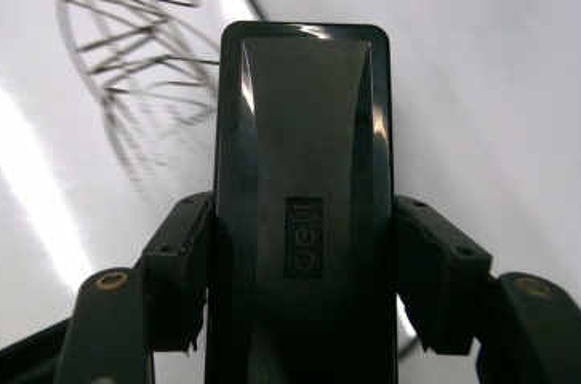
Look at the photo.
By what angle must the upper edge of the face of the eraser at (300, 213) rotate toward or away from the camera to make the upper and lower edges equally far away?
Turn it 1 degree toward the camera.

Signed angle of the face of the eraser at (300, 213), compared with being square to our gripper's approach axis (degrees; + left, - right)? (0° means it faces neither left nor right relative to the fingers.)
0

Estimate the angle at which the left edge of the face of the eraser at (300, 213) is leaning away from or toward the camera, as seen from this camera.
6 degrees toward the camera.

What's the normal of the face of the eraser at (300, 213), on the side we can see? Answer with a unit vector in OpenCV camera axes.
(0.08, -0.09, -0.99)

